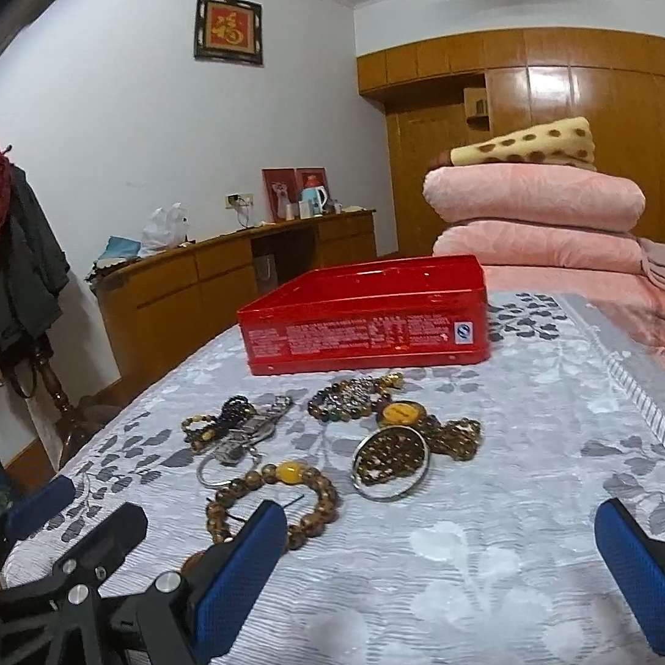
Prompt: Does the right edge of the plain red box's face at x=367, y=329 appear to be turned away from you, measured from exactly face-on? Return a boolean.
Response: False

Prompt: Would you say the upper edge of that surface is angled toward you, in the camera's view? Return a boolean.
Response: True

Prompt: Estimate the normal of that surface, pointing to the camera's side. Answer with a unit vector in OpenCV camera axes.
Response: x=-0.31, y=0.32, z=-0.90

